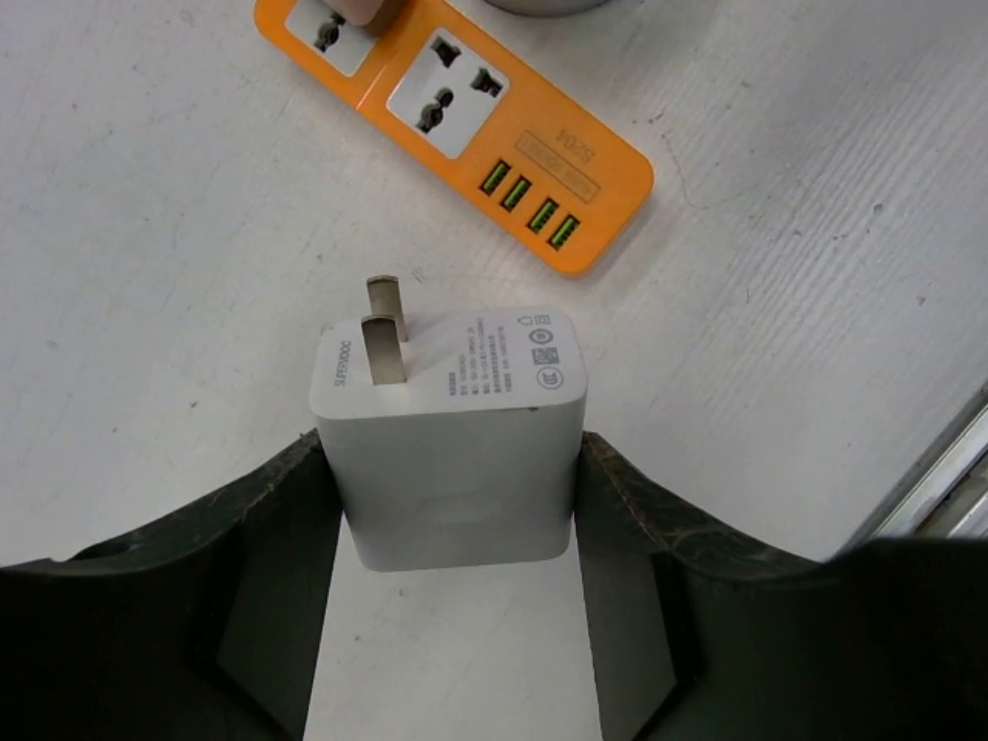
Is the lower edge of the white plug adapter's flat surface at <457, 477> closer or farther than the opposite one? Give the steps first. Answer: Normal (right, down, forward): [0.06, 0.67, -0.74]
Result: Farther.
